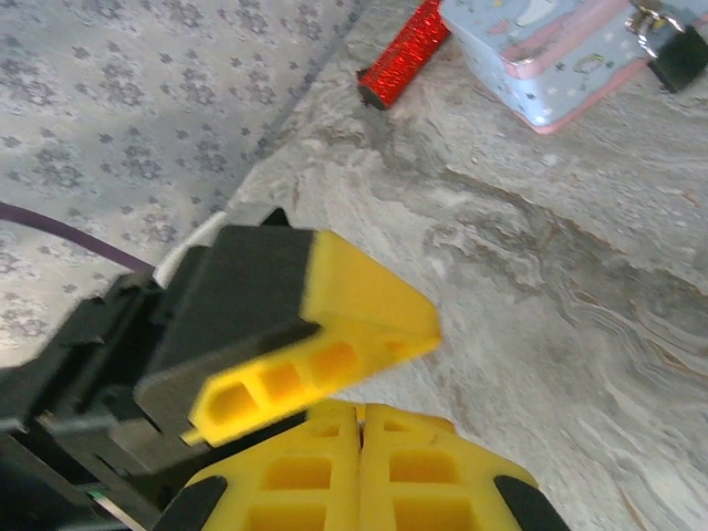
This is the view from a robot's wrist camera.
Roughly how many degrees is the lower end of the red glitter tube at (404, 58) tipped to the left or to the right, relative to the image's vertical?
To the left by 40 degrees

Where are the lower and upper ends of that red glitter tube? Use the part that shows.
(366, 104) and (446, 7)

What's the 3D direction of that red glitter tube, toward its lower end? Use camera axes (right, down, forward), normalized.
x=-0.64, y=0.77, z=0.03

